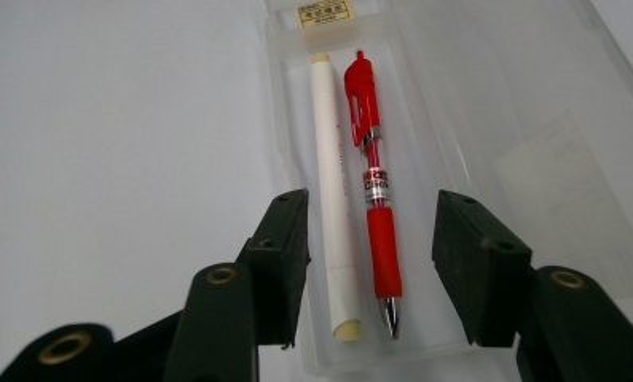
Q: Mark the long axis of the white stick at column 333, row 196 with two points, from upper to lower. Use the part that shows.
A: column 319, row 53 and column 348, row 341
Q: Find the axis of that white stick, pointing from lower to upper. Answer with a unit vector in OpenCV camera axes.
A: [-0.07, -0.91, 0.40]
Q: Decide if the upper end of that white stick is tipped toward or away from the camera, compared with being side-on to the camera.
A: Away.
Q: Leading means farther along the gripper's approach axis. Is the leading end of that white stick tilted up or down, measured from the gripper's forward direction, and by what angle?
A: Up by 49°.
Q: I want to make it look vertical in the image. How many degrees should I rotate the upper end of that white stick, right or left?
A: Turn it right by 6°.
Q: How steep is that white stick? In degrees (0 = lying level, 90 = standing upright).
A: 1°.
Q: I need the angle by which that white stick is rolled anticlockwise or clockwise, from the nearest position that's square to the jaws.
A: Anticlockwise by 8°.
